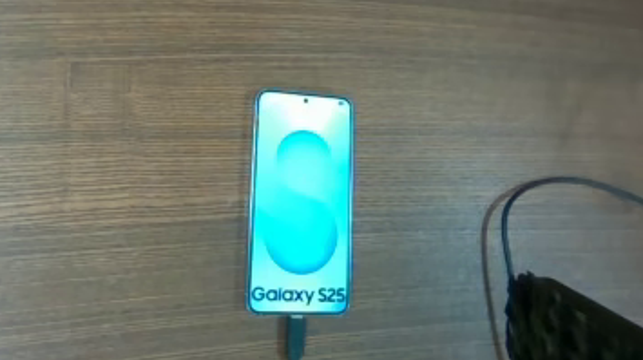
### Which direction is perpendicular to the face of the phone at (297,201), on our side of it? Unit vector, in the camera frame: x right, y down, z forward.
x=0.35, y=-0.05, z=-0.94

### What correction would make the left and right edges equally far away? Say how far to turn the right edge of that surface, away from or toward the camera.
turn it 18° toward the camera

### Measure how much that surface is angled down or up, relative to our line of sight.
1° up

